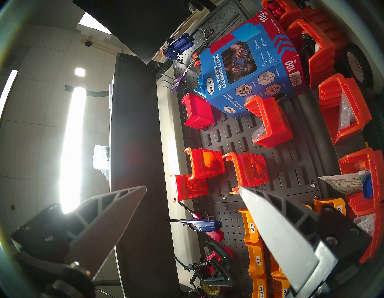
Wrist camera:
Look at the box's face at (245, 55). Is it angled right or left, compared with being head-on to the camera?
Left
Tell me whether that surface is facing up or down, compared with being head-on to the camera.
Up
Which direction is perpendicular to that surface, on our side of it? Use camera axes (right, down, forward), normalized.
[-0.67, -0.13, -0.73]
